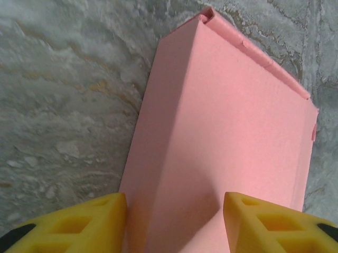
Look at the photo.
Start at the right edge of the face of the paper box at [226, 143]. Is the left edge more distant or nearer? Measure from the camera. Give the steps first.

Normal (right, down, forward): x=0.54, y=0.04, z=-0.84
Result: Nearer

